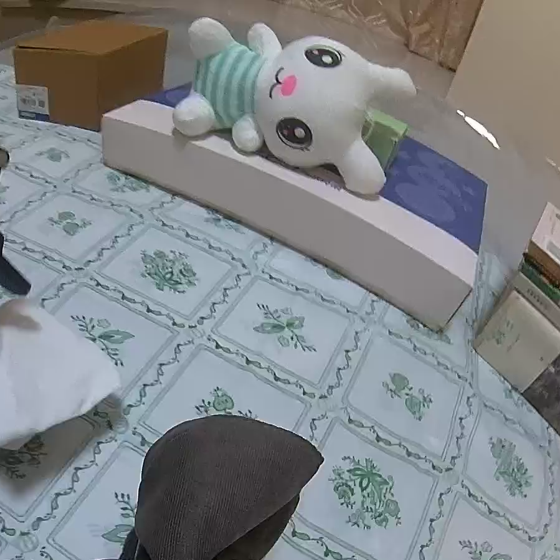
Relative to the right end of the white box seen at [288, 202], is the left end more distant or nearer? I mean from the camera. More distant
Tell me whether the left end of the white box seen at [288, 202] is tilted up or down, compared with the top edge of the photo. Up
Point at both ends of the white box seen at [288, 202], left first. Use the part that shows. [97, 134] and [465, 300]
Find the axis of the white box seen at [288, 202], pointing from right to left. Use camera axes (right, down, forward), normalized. x=-0.88, y=-0.44, z=0.17
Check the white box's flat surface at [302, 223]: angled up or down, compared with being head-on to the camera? Down
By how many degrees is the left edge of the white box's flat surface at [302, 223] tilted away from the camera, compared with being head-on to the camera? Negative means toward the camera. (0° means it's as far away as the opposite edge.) 20
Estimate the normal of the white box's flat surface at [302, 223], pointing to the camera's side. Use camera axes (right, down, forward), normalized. x=-0.38, y=0.39, z=-0.84
